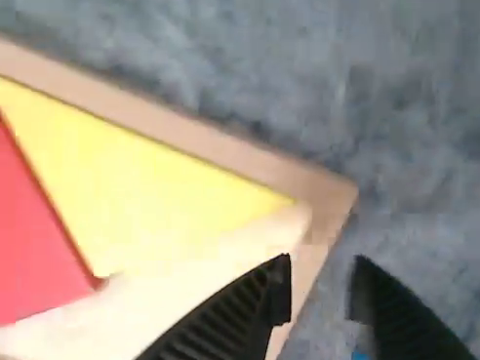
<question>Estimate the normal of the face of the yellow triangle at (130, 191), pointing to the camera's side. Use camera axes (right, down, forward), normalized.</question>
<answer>x=-0.18, y=0.29, z=-0.94</answer>
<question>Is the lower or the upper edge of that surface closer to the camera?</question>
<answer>upper</answer>
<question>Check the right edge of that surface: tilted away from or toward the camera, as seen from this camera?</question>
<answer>toward</answer>
